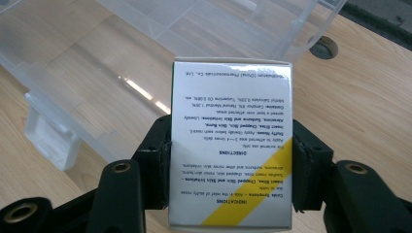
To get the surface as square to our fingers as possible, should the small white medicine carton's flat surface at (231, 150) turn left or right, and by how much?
Turn it 1° right

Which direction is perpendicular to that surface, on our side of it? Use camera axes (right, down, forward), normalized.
(-0.01, -0.09, -1.00)

